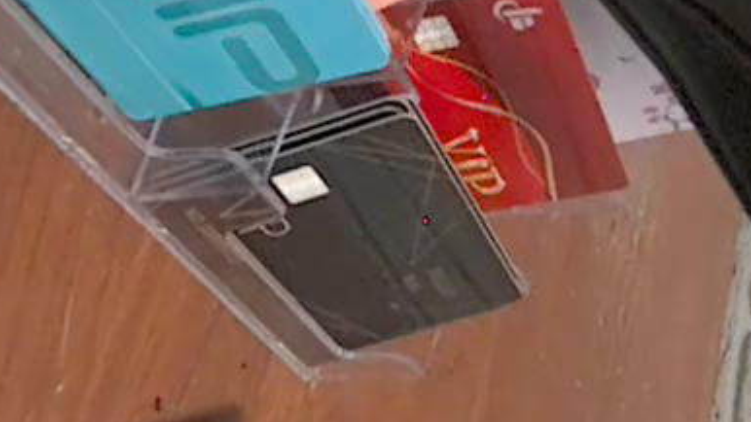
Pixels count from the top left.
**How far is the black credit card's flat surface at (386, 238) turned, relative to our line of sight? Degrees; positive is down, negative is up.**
62

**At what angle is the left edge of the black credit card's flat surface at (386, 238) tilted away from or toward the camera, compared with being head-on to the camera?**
Away by 1 degree

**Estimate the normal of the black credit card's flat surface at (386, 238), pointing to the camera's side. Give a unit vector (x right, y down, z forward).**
x=-0.01, y=0.88, z=-0.48

